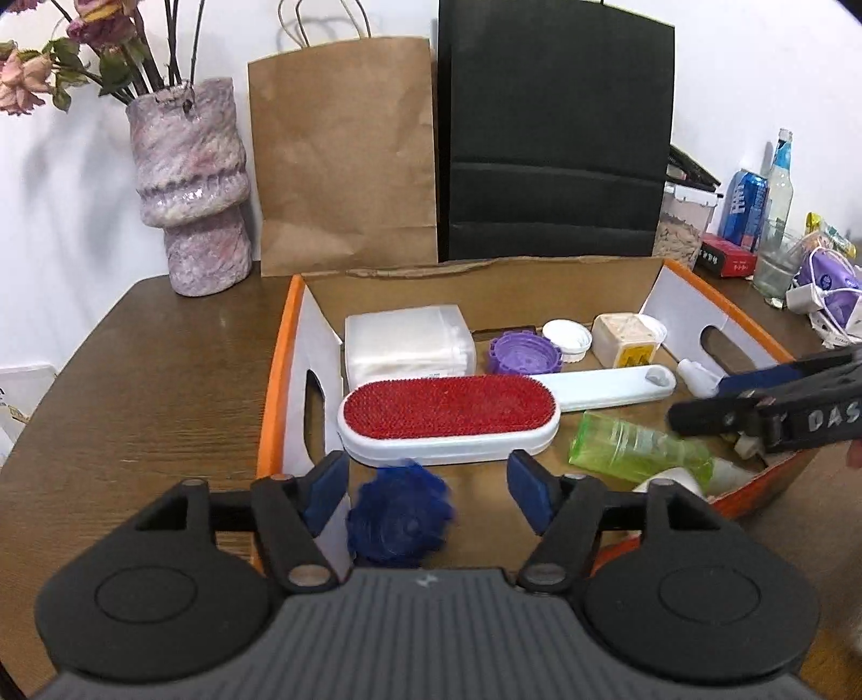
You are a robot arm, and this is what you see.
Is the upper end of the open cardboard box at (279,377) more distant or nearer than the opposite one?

More distant

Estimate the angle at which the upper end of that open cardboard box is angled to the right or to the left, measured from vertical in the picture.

Right by 9 degrees

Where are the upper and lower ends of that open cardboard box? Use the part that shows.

(299,276) and (266,479)

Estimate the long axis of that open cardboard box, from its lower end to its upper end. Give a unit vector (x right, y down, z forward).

x=-0.18, y=-0.59, z=0.79

